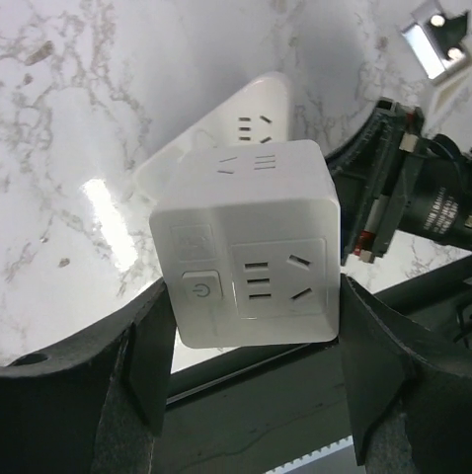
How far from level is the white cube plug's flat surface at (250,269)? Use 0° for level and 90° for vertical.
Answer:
16 degrees
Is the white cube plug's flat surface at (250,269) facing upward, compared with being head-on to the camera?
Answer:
No
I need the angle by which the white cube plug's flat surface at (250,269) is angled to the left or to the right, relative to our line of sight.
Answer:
0 degrees
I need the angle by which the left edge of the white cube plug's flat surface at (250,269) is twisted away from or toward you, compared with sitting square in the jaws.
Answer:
Toward by 1 degree
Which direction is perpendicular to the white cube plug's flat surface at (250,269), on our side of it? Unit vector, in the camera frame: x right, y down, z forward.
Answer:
(-0.04, 0.44, -0.90)
